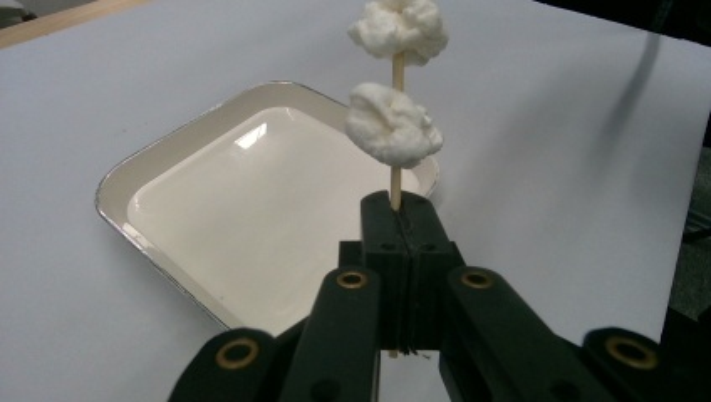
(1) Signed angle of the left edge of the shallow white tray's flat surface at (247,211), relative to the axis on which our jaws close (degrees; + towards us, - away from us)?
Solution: 2
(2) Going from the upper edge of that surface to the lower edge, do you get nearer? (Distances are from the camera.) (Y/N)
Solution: Y
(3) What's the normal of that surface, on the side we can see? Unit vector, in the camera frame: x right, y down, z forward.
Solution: x=0.04, y=-0.64, z=-0.77
